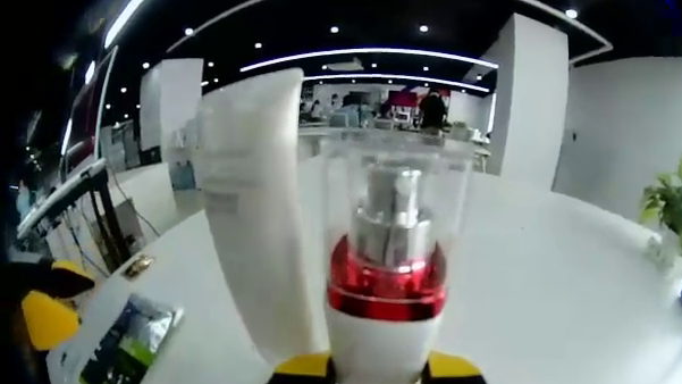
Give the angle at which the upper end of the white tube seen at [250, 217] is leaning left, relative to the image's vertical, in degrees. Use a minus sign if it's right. 9
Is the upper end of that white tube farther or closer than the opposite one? closer
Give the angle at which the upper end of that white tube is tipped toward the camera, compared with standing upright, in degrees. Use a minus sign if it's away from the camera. -3
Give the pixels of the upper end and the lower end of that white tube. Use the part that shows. [244, 71] and [288, 359]
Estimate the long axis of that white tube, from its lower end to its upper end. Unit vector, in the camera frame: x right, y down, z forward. [-0.01, -0.97, -0.25]
